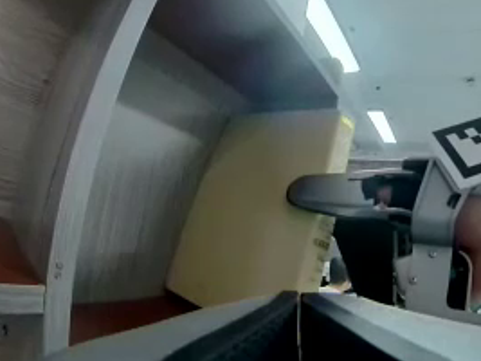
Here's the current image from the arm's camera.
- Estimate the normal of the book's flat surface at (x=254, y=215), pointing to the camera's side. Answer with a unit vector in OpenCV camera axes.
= [-0.56, -0.37, -0.74]
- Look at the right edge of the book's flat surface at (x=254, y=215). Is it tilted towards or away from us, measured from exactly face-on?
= towards
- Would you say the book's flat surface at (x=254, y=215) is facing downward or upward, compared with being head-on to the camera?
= up
